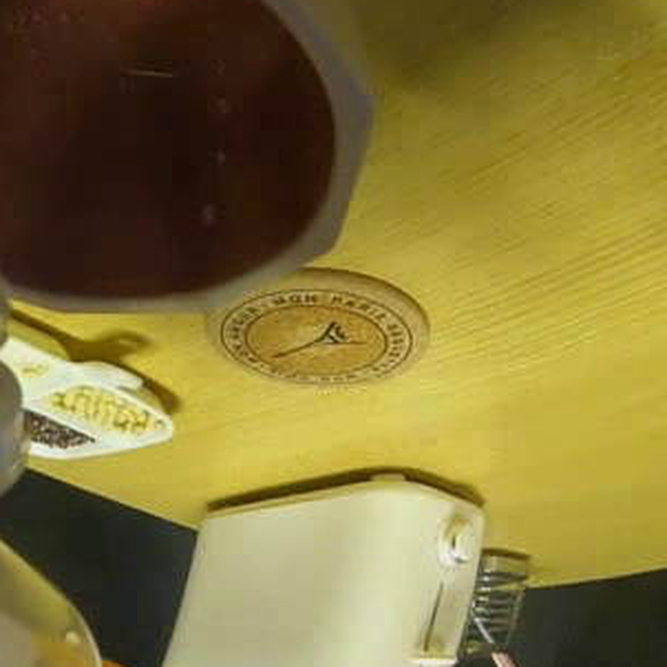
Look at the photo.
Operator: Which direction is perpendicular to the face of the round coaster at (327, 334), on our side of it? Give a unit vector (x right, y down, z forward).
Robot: (-0.05, 0.83, -0.55)
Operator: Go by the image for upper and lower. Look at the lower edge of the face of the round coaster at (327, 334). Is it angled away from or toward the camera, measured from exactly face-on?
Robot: away
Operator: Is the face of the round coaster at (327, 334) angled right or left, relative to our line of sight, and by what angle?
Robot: left by 5°
